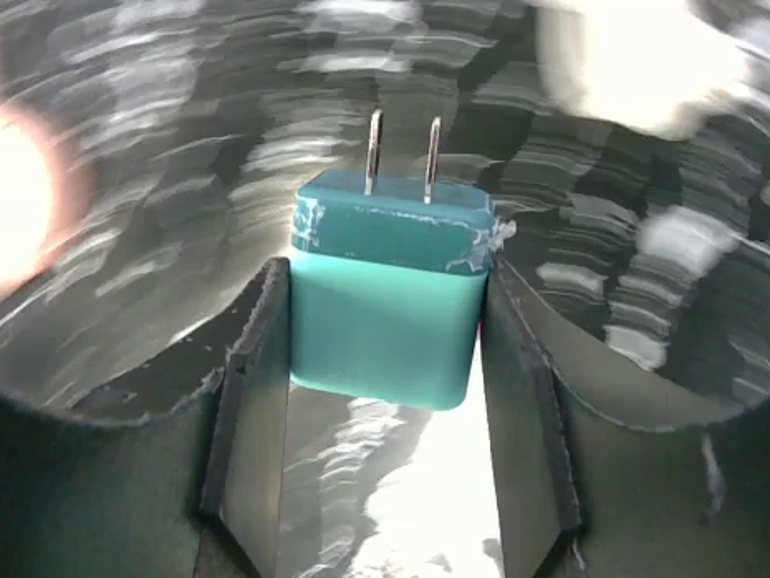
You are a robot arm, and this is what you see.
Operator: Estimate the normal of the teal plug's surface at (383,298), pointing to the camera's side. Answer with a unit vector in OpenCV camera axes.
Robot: [-0.15, 0.33, -0.93]
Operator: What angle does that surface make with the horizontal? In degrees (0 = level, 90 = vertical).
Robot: 17 deg
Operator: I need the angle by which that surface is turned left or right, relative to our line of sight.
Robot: left by 10 deg
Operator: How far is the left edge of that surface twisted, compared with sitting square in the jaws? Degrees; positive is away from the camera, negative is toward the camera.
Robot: 8
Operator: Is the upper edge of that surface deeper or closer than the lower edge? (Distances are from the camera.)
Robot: closer
